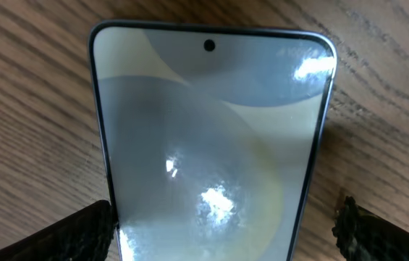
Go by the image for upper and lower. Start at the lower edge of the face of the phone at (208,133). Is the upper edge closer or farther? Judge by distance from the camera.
closer

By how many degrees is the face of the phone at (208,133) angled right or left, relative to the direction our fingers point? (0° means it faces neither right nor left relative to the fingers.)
left by 1°

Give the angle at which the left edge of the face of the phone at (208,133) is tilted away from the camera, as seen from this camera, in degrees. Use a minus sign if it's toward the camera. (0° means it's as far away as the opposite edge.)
6

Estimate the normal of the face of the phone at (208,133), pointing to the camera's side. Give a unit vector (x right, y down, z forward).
(-0.12, 0.33, -0.94)

